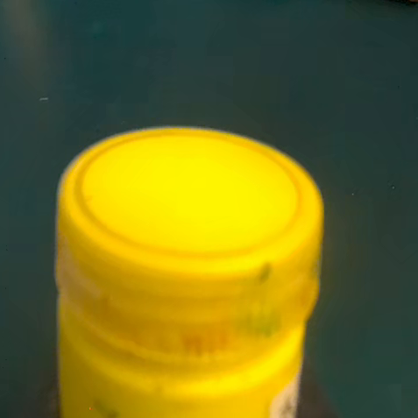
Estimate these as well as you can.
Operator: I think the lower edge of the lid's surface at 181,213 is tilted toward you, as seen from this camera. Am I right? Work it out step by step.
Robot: Normal (right, down, forward): [0.05, -0.76, -0.65]
Result: Yes.
